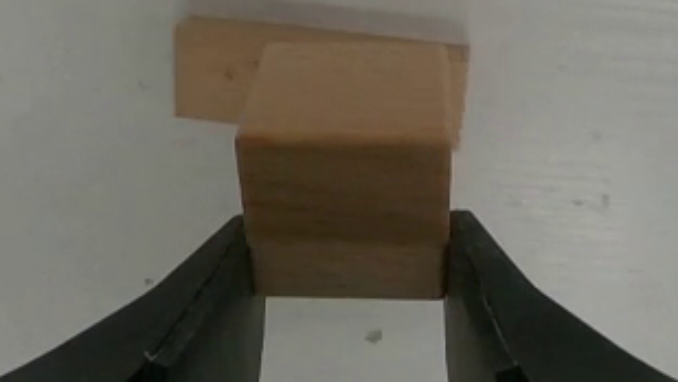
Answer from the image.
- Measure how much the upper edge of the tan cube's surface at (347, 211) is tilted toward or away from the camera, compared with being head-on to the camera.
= 33° toward
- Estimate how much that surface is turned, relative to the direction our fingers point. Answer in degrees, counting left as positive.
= 3
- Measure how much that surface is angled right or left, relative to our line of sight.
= 6° left
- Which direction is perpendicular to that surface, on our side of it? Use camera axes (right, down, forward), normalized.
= (-0.10, 0.52, -0.85)
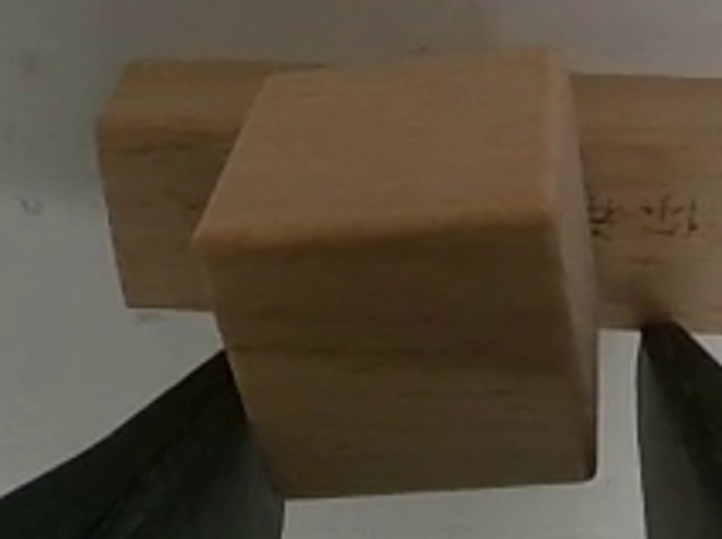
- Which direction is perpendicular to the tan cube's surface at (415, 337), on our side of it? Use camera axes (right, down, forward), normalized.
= (-0.13, 0.62, -0.78)
